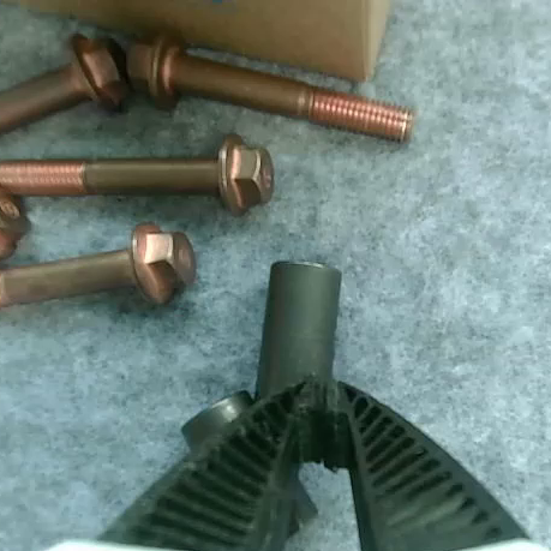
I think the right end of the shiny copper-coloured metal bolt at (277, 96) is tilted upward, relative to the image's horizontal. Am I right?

no

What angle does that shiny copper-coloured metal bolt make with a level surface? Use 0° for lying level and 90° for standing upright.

3°

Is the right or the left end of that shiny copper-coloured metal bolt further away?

left

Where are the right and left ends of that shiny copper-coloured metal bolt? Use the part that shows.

(412, 127) and (127, 61)

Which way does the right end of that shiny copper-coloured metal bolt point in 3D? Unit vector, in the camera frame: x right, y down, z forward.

[0.96, 0.22, -0.17]

